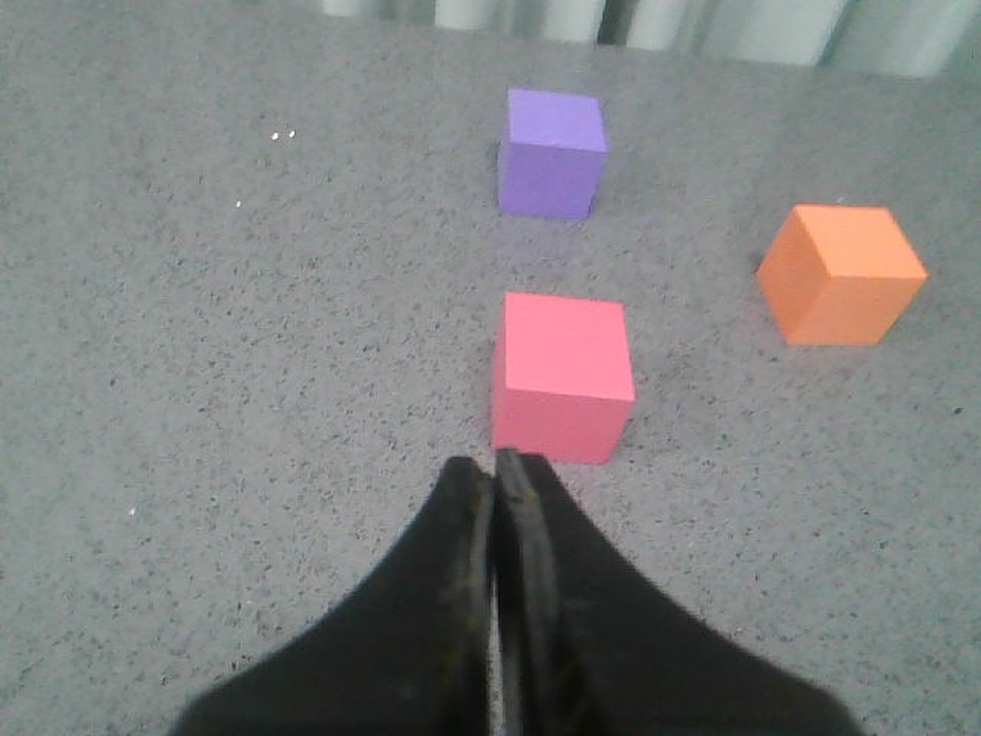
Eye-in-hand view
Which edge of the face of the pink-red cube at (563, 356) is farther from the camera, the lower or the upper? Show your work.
Normal (right, down, forward): x=0.12, y=-0.60, z=-0.79
Result: Upper.
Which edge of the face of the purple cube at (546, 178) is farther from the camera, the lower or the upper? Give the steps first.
Normal (right, down, forward): x=-0.02, y=0.81, z=-0.59
Result: Lower.
